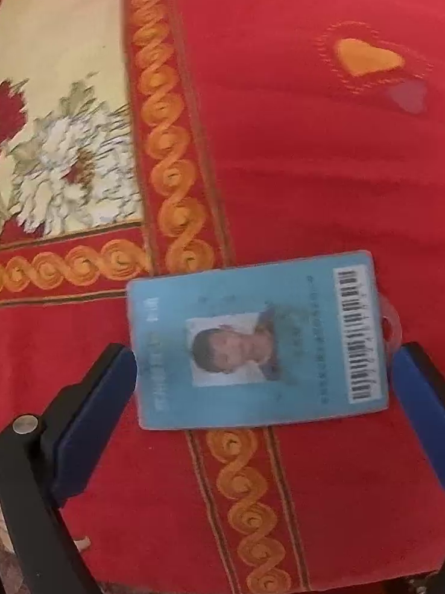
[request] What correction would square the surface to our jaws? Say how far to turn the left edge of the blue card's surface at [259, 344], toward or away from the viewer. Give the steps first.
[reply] Normal (right, down, forward): [-0.20, -0.07, -0.98]
Line between the fingertips: [0.99, 0.01, -0.11]
Result: turn it toward the viewer by 5°
